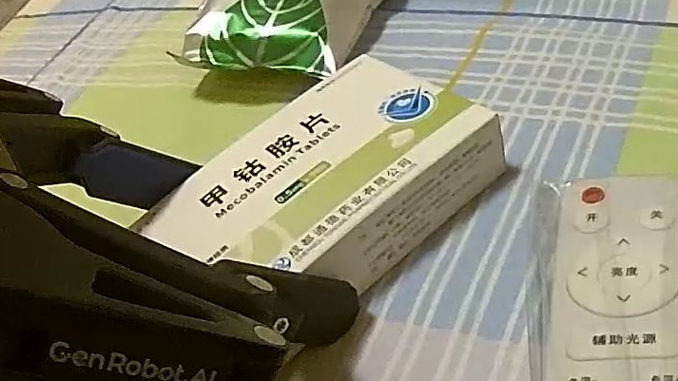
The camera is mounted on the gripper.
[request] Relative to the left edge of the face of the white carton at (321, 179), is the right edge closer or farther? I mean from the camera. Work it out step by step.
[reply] Normal (right, down, forward): [-0.27, -0.71, -0.65]
Result: closer
